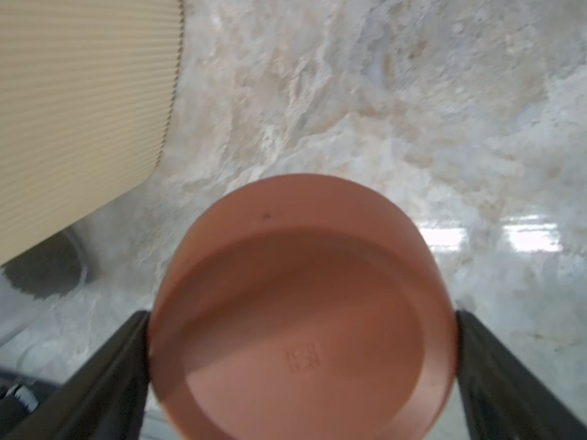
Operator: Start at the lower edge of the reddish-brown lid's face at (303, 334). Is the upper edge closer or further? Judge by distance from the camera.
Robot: Closer
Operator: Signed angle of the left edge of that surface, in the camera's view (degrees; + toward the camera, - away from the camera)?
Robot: -2
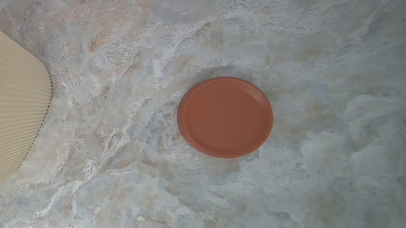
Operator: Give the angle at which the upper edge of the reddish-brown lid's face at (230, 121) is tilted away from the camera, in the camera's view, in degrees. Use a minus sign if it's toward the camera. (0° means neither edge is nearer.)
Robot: -4
